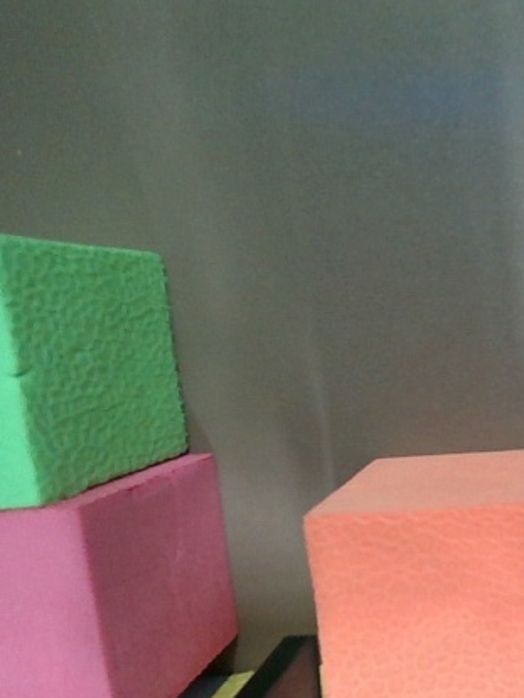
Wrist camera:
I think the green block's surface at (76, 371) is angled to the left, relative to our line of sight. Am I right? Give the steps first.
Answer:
Normal (right, down, forward): x=0.92, y=-0.09, z=-0.39
Result: no
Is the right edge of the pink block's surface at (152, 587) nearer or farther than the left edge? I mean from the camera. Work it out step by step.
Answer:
Normal (right, down, forward): x=0.92, y=-0.09, z=-0.39
Result: farther
